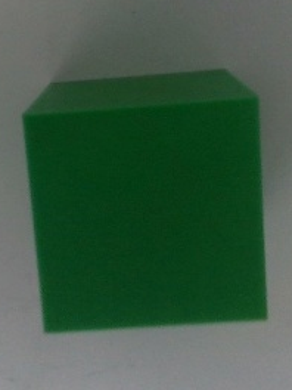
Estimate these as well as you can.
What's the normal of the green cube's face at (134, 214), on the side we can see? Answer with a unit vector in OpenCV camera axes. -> (-0.01, 0.26, -0.96)
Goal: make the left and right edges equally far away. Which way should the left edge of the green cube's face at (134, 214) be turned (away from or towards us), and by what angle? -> turn it towards us by 1°
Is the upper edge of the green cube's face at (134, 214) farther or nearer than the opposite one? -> nearer
